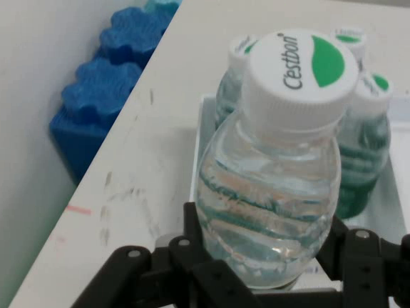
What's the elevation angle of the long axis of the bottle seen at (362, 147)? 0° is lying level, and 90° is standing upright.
77 deg
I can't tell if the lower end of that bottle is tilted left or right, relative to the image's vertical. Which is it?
left
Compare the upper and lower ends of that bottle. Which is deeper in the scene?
the lower end
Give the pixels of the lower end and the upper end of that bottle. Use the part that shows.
(352, 220) and (373, 72)
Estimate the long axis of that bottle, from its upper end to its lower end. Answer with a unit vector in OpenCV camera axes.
x=0.12, y=0.77, z=0.62
